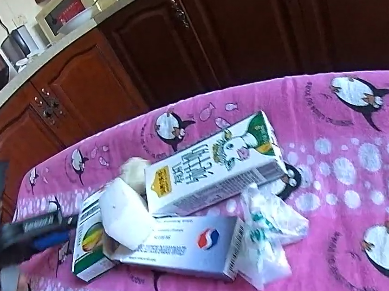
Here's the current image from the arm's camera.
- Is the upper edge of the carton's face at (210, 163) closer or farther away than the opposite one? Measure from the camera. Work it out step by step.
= Normal (right, down, forward): (-0.52, -0.38, -0.77)
Result: Farther away.
